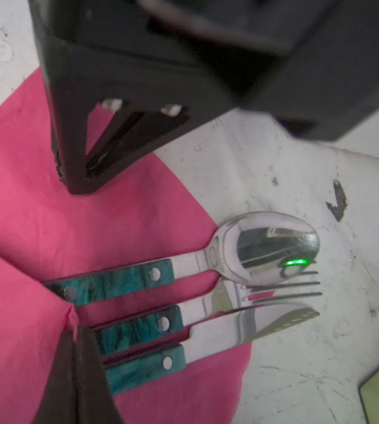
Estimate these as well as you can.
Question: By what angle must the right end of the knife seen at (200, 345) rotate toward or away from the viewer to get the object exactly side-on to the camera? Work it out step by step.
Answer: Ends: right (307, 299); left (108, 384)
Axis, left to right (right, down, forward): [0.70, -0.13, 0.71]
Result: Turn it 43 degrees toward the viewer

